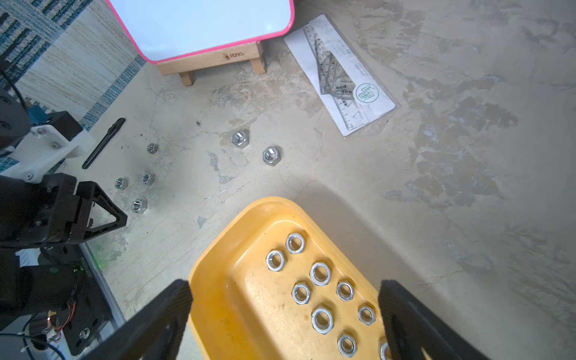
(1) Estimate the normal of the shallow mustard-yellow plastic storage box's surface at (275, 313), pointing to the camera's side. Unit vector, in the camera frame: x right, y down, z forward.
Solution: x=-0.25, y=-0.27, z=-0.93
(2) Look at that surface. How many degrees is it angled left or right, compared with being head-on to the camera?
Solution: Left by 18 deg
